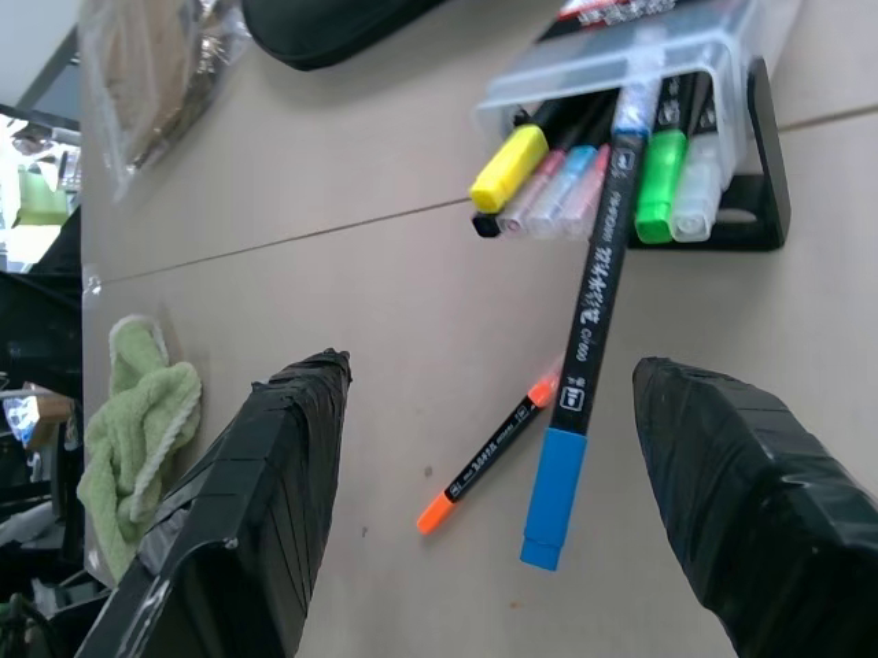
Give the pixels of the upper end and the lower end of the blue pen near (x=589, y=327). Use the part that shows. (x=645, y=77) and (x=534, y=565)
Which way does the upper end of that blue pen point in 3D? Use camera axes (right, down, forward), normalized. [0.22, -0.98, -0.02]
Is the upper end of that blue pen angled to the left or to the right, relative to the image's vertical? right
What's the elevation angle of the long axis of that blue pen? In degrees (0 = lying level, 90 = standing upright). 8°
